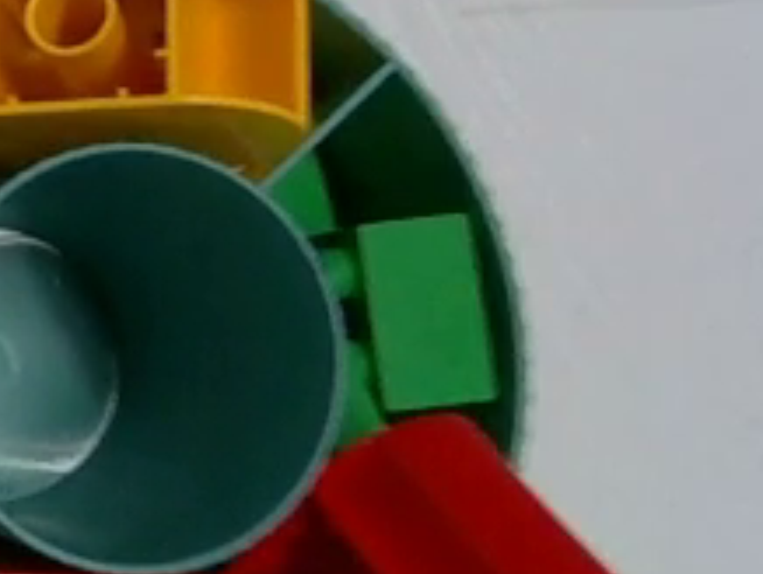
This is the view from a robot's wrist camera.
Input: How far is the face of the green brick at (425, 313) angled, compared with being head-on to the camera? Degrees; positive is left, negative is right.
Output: -27
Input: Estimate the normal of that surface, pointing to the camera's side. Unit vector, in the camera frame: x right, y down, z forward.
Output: x=0.43, y=-0.07, z=-0.90
